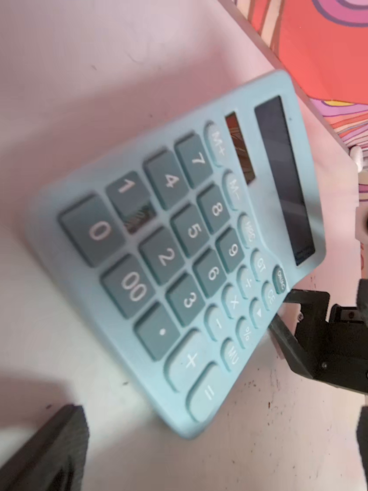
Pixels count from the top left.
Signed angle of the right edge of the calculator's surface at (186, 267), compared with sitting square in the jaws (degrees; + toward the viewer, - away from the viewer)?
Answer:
-50
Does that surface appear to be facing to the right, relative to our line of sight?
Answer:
yes
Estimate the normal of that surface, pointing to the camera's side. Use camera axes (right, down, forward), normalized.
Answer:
[0.64, 0.05, -0.76]
